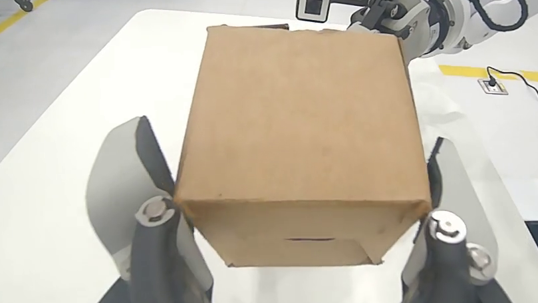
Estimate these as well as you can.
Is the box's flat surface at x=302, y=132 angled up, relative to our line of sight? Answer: Yes.
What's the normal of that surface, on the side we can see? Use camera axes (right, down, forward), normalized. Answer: (-0.05, -0.50, -0.87)
